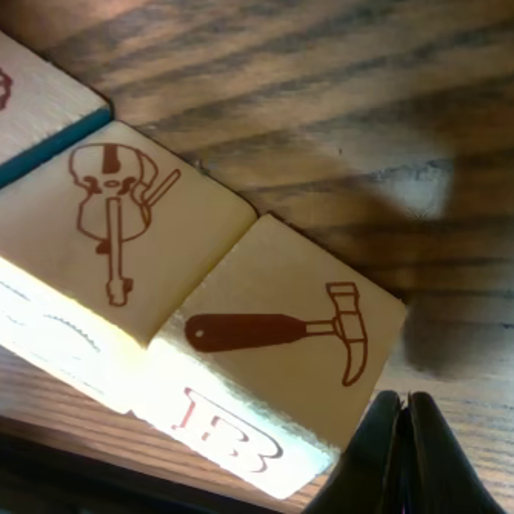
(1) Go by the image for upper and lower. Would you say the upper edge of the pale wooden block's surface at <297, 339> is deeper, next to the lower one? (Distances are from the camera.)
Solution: yes
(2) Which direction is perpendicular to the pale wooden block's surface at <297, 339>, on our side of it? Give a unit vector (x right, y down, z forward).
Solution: (0.20, -0.46, -0.86)
